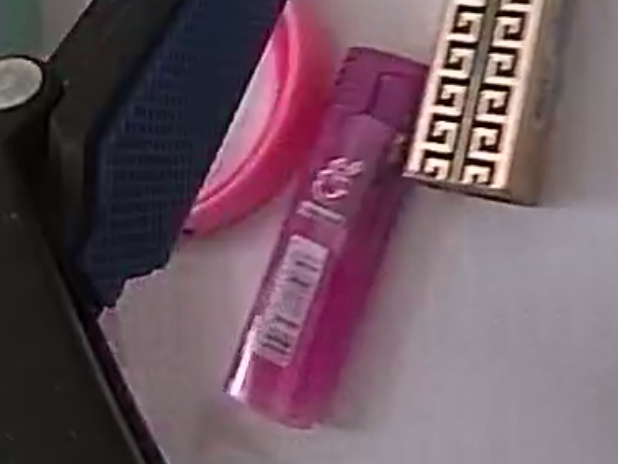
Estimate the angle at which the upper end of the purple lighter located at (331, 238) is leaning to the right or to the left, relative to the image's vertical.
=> 18 degrees right.
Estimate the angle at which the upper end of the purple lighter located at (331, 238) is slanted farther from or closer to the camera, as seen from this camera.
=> 4 degrees closer.
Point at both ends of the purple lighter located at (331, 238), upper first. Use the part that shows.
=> (392, 51) and (274, 423)
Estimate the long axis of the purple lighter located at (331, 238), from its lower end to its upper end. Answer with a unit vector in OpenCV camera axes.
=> x=0.32, y=-0.94, z=-0.07
